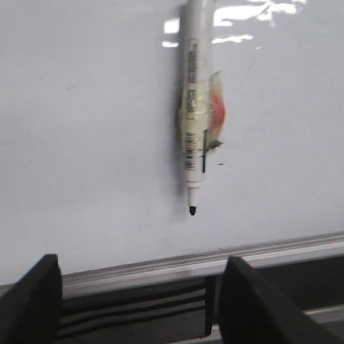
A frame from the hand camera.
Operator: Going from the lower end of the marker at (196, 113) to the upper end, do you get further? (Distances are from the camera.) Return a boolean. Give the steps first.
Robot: Ends: upper (201, 0); lower (192, 215)
Axis, lower to upper (right, down, forward): (0.02, -0.95, -0.31)
Result: False
